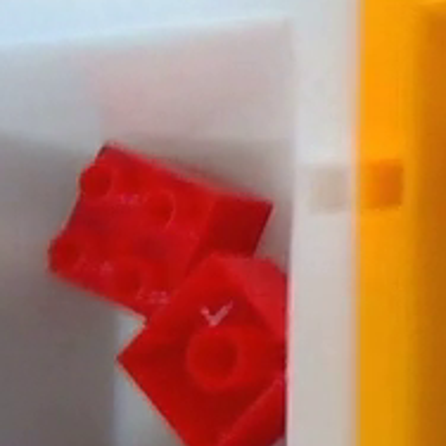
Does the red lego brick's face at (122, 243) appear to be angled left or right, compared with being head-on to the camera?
Left.
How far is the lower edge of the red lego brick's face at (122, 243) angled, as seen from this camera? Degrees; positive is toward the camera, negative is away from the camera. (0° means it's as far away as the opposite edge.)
3
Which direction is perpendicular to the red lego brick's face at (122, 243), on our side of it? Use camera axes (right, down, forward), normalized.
[-0.58, -0.06, -0.81]
